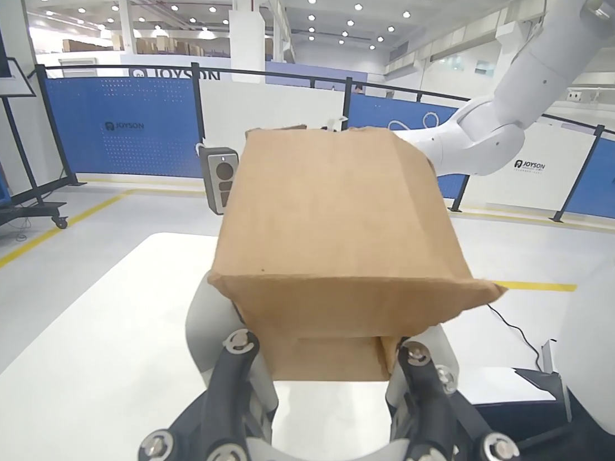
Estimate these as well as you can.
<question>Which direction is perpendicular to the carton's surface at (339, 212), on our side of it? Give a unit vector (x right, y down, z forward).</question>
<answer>(-0.03, -0.69, -0.72)</answer>
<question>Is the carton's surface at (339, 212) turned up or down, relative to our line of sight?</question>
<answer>Up</answer>
